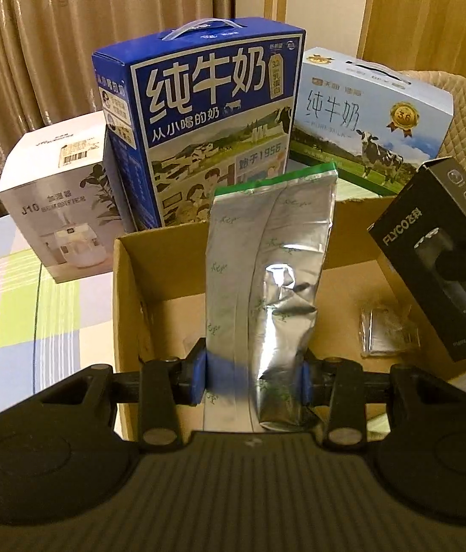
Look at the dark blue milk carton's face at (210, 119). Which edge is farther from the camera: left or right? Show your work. Normal (right, down, forward): (0.64, 0.62, -0.45)
Result: Right.
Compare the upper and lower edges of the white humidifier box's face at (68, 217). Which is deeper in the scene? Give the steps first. Normal (right, down, forward): (0.25, 0.80, -0.55)
Result: Lower.
